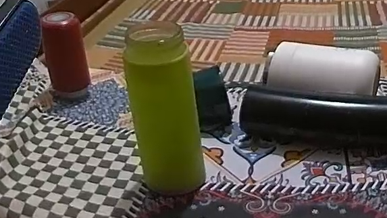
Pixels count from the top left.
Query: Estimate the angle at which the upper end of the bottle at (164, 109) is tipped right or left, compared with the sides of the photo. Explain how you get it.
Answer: Ends: upper (150, 23); lower (179, 193)
Result: 10 degrees left
